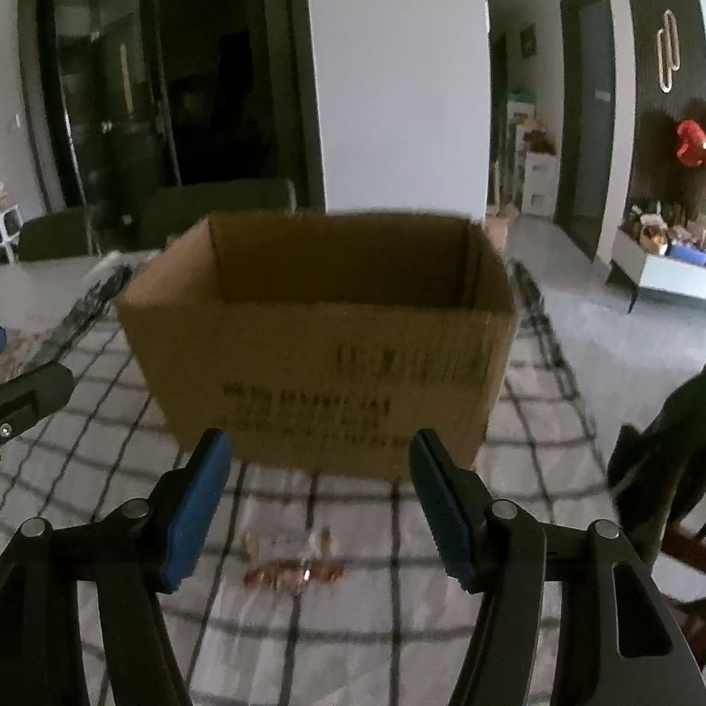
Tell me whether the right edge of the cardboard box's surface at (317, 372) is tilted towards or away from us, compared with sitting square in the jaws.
towards us
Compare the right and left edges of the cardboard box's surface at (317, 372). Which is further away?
the left edge
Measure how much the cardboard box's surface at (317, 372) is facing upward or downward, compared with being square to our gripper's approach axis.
downward by 24°
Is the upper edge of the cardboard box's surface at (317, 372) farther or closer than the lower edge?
closer
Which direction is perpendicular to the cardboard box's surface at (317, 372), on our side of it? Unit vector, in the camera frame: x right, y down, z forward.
x=-0.14, y=0.65, z=-0.75
